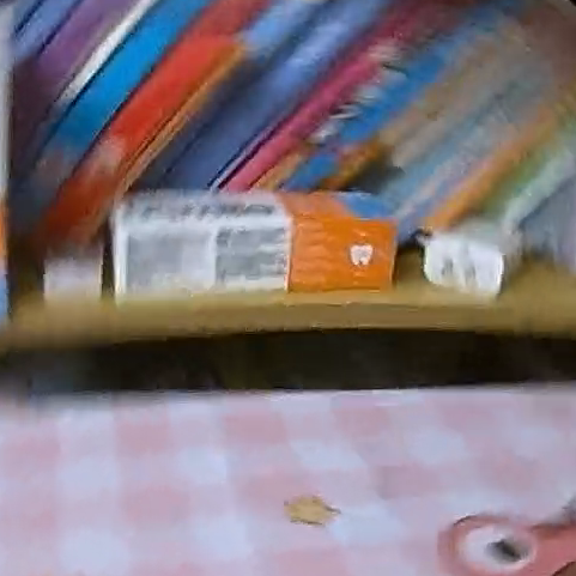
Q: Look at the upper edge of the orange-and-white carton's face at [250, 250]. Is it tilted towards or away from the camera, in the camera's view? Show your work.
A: Normal (right, down, forward): x=0.22, y=0.25, z=-0.94
Result: Towards.
